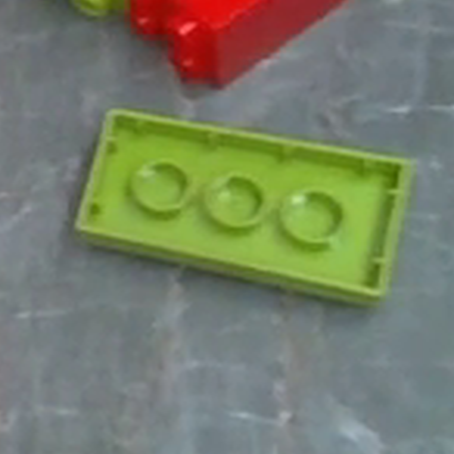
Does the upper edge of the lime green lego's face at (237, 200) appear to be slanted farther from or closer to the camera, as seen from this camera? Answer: farther
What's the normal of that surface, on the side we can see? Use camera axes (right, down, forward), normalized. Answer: x=0.00, y=-0.34, z=-0.94
